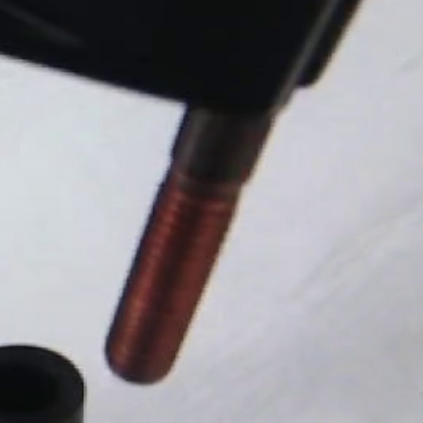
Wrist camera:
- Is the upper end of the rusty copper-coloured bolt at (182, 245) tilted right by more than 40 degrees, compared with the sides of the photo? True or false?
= False
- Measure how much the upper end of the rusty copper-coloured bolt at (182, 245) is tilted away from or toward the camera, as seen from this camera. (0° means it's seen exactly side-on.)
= Toward the camera by 30 degrees
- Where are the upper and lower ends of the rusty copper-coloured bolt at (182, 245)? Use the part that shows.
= (238, 104) and (129, 380)
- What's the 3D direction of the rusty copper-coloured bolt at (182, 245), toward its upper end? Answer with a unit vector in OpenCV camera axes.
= (0.32, -0.84, -0.44)
